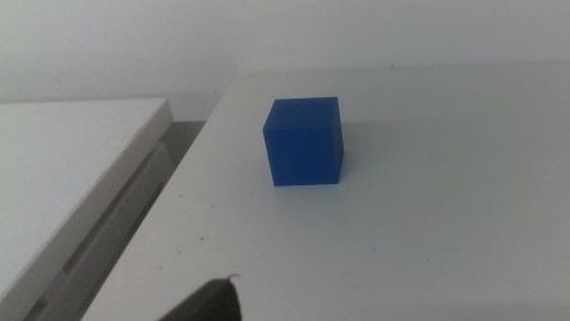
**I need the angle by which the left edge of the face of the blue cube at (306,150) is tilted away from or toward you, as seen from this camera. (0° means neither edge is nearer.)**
Away from me by 7 deg.

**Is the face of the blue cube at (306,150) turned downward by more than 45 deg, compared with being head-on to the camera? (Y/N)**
N

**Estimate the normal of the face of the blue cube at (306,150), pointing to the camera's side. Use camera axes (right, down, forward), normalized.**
(-0.12, 0.61, -0.78)

